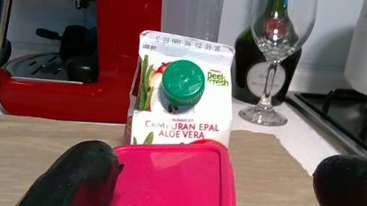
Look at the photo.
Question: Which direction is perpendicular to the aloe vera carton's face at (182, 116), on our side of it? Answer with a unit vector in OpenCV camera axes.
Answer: (0.02, -0.21, -0.98)

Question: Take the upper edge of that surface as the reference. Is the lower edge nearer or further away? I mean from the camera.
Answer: nearer

